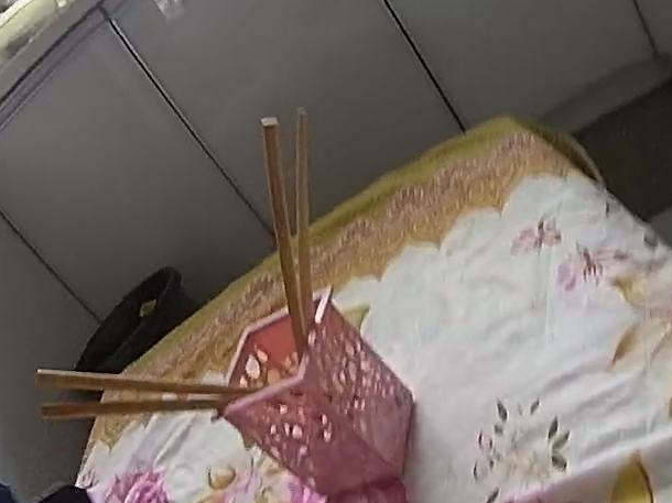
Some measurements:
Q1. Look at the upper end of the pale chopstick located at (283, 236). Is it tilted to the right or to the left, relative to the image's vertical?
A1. left

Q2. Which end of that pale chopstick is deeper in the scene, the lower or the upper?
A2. lower

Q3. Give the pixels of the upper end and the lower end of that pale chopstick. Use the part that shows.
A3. (269, 117) and (304, 355)

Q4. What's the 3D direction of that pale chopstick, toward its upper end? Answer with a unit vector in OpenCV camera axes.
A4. x=-0.12, y=-0.92, z=-0.38

